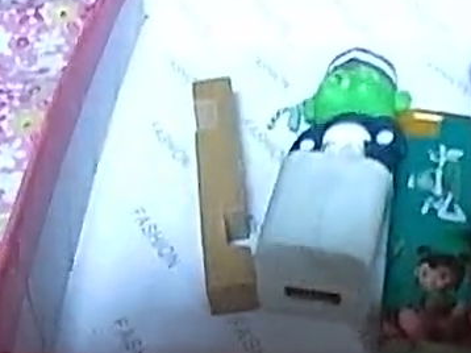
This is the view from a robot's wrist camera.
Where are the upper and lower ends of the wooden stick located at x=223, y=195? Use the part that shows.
x=213, y=78 and x=235, y=313
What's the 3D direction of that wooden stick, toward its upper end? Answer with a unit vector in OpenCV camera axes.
(-0.08, -0.71, 0.70)
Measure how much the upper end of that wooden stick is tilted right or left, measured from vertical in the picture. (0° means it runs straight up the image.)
5 degrees left
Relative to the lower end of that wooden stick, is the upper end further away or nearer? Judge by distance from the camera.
further away
